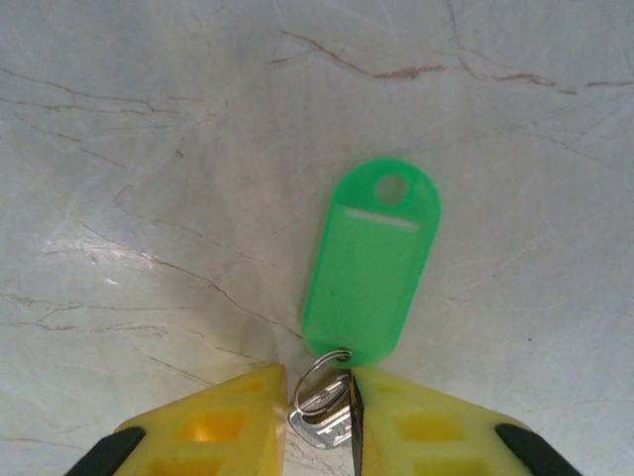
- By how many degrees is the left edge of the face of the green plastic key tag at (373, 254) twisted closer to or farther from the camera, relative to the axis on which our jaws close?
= 6 deg closer
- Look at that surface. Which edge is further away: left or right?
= right
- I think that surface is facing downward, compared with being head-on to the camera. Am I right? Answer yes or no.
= yes
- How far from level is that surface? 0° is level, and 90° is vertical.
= 1 deg
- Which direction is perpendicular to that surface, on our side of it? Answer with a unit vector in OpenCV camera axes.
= x=0.12, y=0.35, z=-0.93
